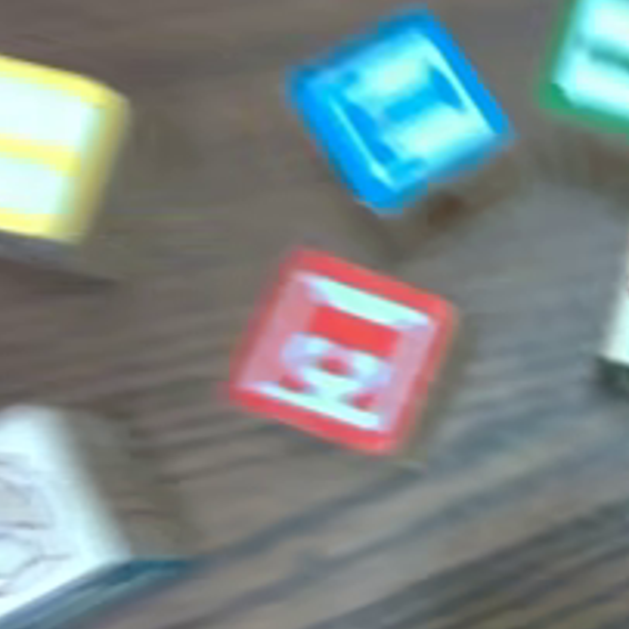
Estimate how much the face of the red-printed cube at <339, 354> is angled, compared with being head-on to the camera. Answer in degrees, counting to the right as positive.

-15

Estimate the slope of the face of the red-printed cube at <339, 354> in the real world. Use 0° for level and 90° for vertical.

5 degrees

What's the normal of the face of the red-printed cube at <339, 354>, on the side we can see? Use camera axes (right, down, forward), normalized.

[-0.27, -0.15, -0.95]

